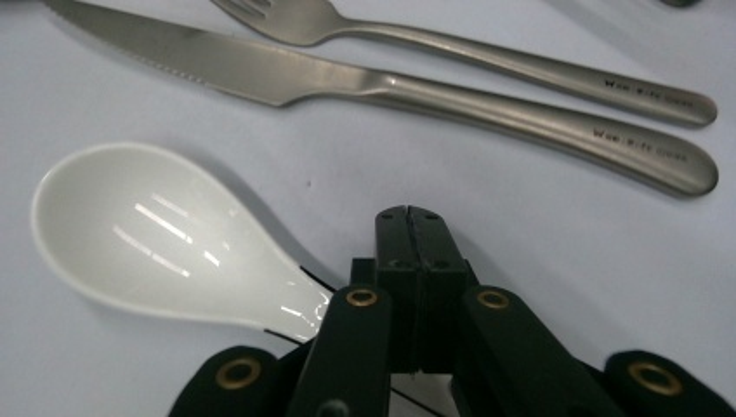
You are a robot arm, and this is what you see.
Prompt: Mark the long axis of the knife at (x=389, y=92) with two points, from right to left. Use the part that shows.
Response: (x=726, y=163) and (x=47, y=21)

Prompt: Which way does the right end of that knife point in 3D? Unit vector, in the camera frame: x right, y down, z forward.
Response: x=0.97, y=0.22, z=-0.05

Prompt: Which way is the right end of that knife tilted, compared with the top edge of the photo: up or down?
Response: Down.

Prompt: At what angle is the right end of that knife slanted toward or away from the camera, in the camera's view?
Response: Toward by 6°.

